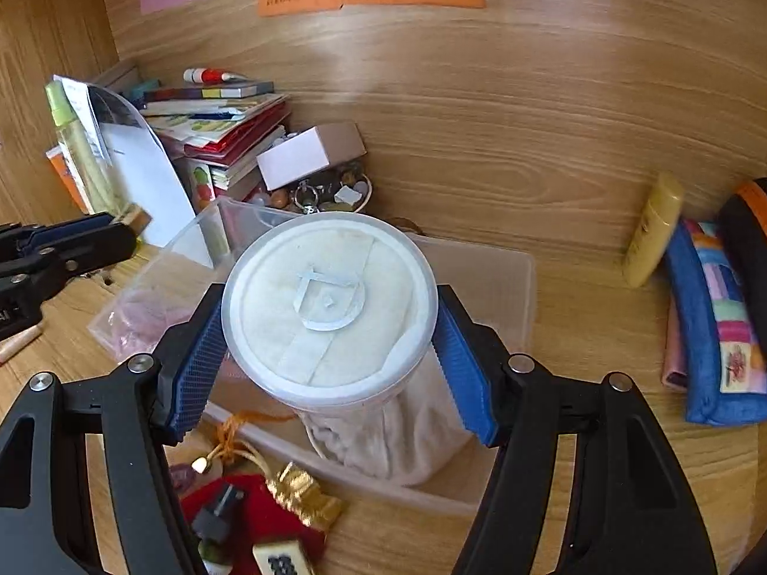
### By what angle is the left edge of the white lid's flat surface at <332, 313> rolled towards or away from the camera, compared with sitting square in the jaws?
7° away from the camera

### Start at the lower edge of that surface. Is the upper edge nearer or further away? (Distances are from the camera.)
further away

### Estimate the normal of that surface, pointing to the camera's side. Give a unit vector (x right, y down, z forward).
(0.00, -0.42, -0.91)

